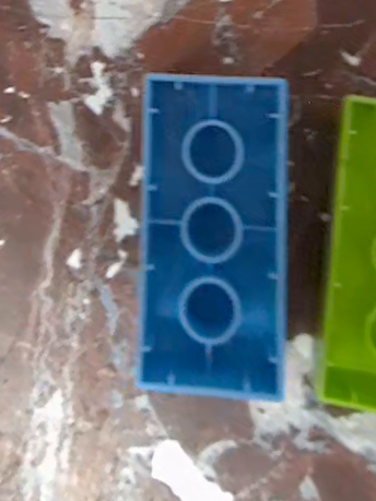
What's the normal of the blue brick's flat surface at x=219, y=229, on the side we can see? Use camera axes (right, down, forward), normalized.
[-0.05, 0.18, -0.98]
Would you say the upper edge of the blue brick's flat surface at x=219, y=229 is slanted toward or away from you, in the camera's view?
toward
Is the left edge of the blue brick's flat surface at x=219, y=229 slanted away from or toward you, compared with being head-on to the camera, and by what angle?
0 degrees
